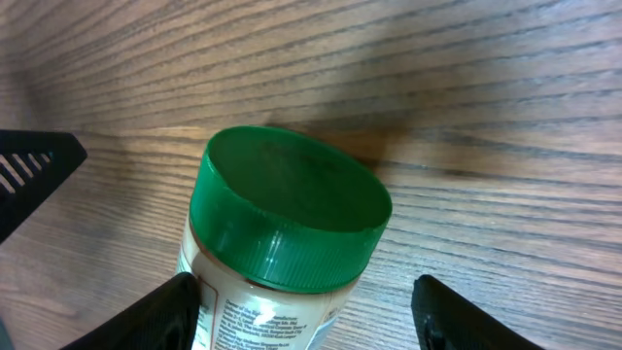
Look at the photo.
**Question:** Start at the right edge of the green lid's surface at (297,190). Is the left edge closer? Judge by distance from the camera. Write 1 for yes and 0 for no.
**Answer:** 1

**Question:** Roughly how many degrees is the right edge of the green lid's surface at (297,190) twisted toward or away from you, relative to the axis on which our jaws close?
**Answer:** 21° away from me

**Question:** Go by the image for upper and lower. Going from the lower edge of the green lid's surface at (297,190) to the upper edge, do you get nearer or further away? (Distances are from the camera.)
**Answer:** Further away

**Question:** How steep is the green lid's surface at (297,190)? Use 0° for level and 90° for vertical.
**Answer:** 89°

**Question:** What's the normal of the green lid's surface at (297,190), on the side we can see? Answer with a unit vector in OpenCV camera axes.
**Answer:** x=0.37, y=-0.82, z=-0.44

